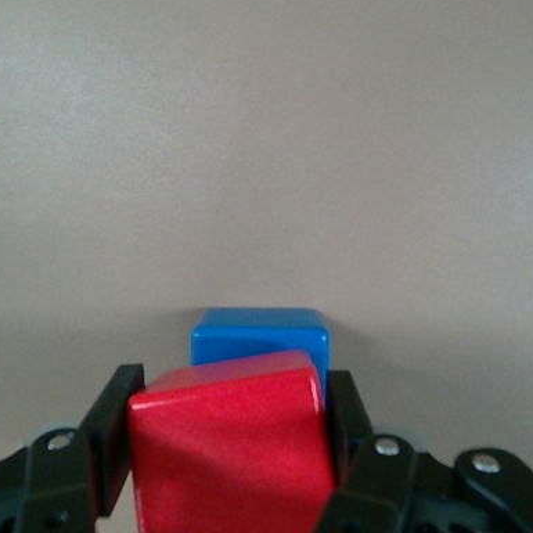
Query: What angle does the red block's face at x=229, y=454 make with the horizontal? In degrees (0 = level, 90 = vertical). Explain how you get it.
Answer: Normal (right, down, forward): (0.00, 0.01, -1.00)
Up: (0.00, 0.08, -1.00)
Result: 4°
